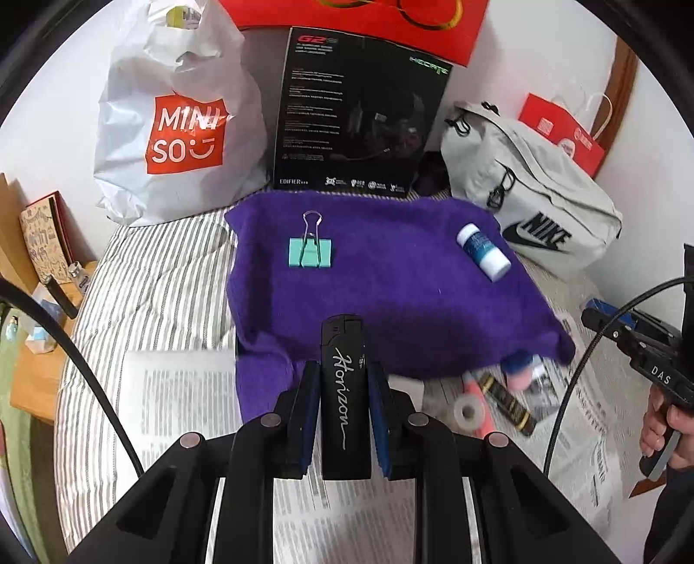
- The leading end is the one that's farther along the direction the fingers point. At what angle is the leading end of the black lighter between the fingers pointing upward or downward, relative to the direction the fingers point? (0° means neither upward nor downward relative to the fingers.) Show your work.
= Ends: upper (342, 315); lower (348, 479)
Axis, lower to upper (right, down, forward): (-0.04, -0.81, 0.58)
Fingers: (-0.03, -0.19, 0.98)
Result: upward by 43 degrees
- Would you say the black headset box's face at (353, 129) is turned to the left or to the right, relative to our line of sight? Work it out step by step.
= Normal (right, down, forward): (0.20, 0.75, -0.63)
Result: to the right
